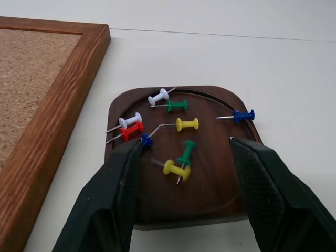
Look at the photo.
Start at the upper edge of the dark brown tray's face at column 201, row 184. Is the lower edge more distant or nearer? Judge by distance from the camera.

Nearer.

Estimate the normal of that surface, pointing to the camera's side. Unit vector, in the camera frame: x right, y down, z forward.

[0.04, -0.70, -0.71]

